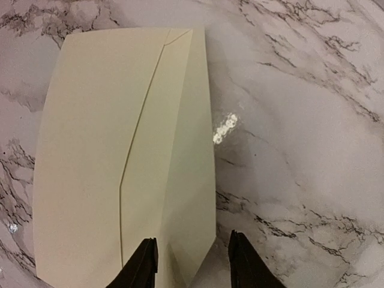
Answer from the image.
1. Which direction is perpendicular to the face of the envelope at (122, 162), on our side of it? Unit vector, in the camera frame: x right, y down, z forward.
x=-0.11, y=-0.07, z=-0.99
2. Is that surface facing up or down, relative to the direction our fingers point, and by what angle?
Up by 31°.
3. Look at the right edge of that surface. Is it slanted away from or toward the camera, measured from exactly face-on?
Toward the camera.
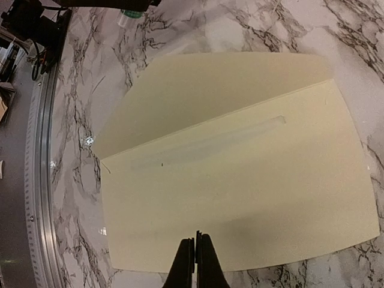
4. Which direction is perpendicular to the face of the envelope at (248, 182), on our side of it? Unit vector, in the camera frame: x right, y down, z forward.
x=-0.42, y=-0.20, z=-0.88
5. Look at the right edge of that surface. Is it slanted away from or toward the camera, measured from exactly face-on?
Toward the camera.
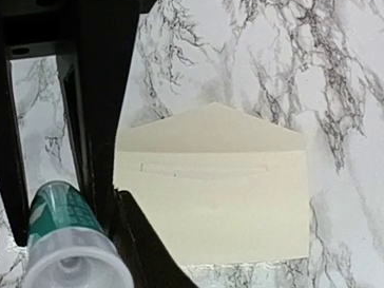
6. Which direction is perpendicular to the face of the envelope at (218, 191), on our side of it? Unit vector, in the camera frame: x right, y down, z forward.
x=0.15, y=-0.29, z=-0.95
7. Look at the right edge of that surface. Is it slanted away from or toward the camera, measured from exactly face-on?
Away from the camera.
